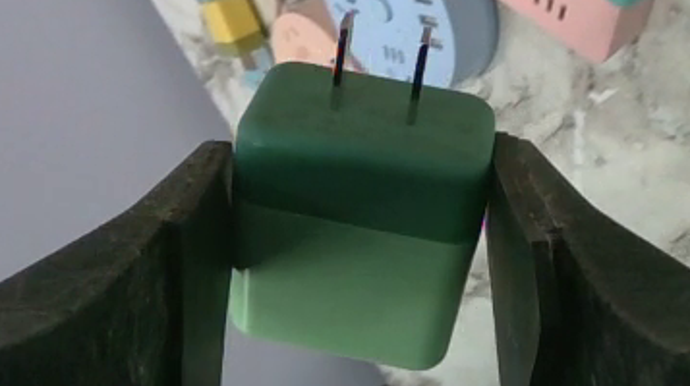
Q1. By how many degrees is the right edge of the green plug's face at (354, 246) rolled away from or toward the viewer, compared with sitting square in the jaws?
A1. 5 degrees toward

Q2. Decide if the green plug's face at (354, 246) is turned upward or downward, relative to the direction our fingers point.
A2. up

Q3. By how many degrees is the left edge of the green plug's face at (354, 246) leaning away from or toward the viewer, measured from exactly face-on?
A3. 10 degrees away

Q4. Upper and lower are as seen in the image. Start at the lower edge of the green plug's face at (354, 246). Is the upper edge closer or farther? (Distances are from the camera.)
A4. closer

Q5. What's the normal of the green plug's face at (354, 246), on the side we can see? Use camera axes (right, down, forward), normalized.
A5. [-0.14, 0.60, -0.79]

